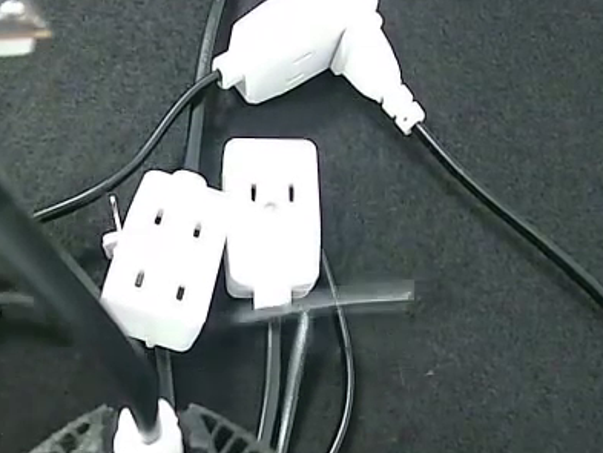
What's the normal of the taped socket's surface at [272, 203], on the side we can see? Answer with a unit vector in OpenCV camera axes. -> [0.11, -0.43, -0.89]
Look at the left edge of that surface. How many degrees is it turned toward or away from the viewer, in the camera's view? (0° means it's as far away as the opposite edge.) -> Toward by 4°
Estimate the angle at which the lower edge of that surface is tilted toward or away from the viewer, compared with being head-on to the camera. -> Toward by 28°
